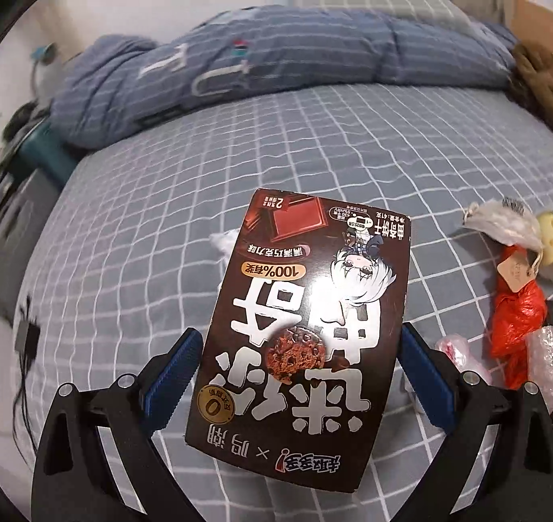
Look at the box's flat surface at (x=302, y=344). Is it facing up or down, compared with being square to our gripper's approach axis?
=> up
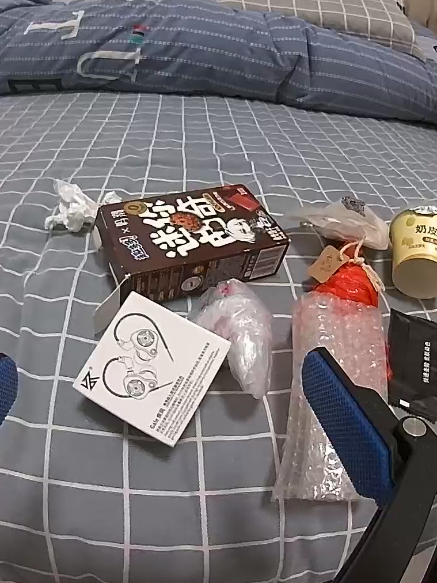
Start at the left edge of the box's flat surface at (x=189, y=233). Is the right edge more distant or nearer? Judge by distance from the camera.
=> more distant
